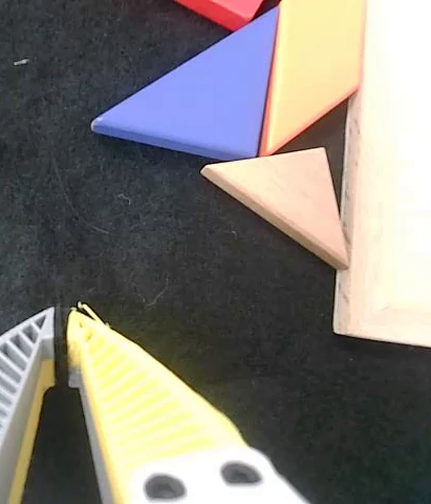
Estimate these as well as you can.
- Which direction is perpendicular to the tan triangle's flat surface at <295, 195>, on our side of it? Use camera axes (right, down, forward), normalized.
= [0.24, -0.08, -0.97]
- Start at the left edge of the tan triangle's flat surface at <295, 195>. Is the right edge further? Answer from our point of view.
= Yes
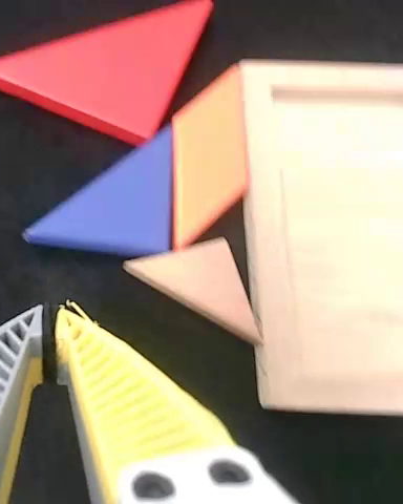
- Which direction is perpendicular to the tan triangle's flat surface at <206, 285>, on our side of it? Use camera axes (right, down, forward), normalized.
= [0.23, -0.25, -0.94]
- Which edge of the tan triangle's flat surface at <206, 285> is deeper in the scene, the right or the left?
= Right
